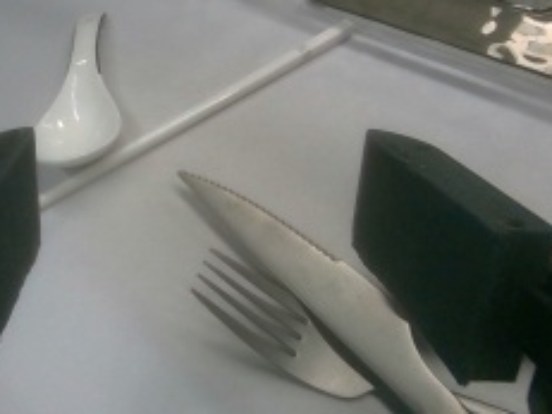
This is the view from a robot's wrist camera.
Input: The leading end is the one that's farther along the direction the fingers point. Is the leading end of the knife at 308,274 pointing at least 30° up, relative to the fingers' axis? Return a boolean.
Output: false
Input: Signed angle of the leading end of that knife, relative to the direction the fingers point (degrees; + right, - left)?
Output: -37
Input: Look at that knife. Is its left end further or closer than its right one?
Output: further
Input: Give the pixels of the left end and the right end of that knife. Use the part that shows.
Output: 186,166 and 463,412
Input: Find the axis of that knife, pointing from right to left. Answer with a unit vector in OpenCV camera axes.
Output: x=-0.70, y=-0.58, z=0.41
